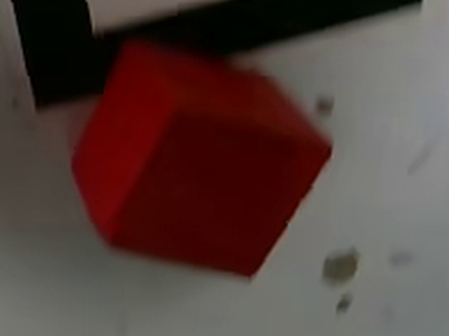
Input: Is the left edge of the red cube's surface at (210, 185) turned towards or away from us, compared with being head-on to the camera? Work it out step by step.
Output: Normal (right, down, forward): [0.31, 0.48, -0.82]
Result: Towards
